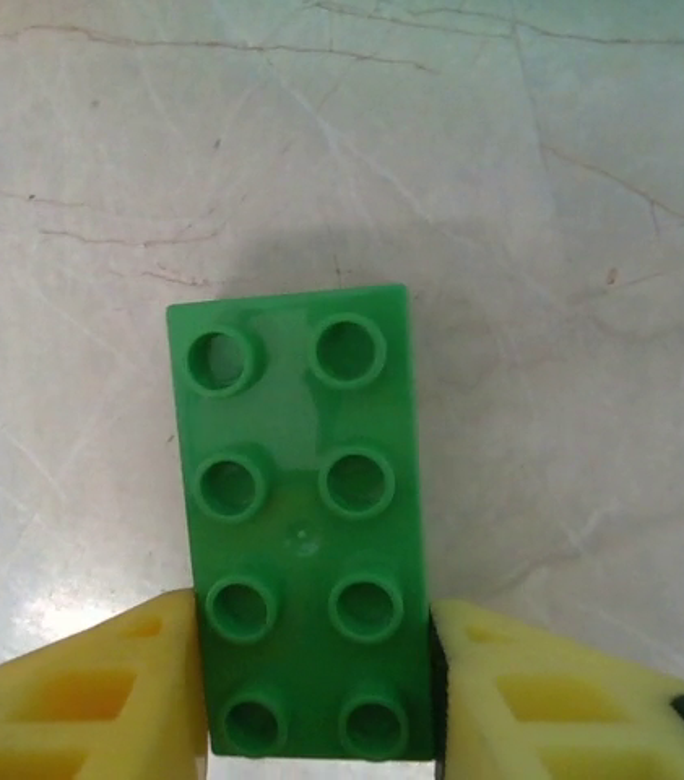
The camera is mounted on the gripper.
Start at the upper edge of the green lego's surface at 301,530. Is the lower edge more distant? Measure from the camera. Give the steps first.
Normal (right, down, forward): (-0.07, 0.09, -0.99)
Result: yes
